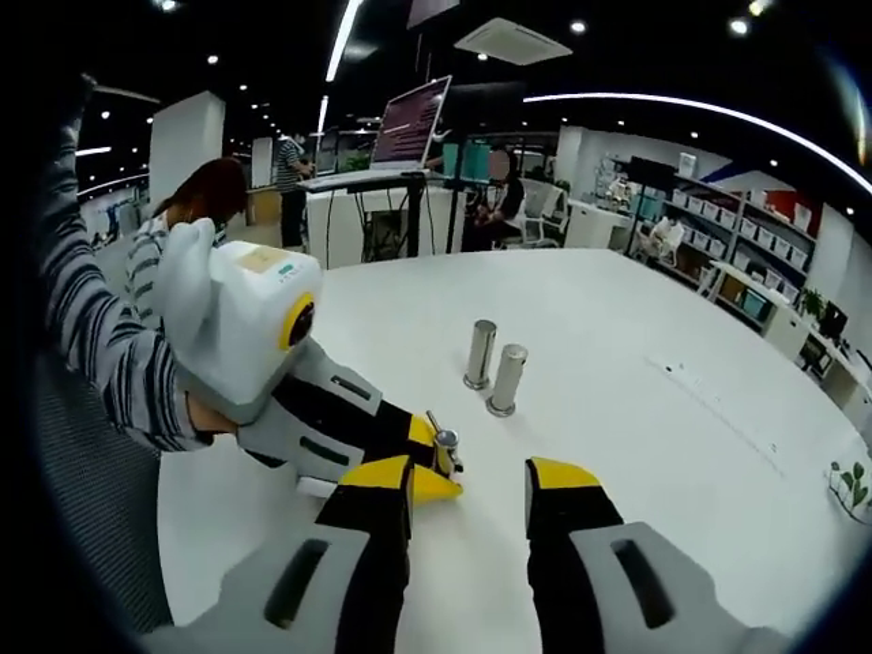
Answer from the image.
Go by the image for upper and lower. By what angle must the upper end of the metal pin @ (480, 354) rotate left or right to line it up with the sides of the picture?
Turn it left by 11°.
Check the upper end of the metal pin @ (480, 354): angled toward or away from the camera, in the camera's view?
Toward the camera.
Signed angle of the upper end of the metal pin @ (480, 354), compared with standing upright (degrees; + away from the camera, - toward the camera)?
0
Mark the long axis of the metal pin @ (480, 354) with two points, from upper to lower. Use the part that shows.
(487, 320) and (473, 389)
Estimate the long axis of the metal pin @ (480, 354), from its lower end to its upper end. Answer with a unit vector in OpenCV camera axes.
(0.07, -0.86, -0.51)
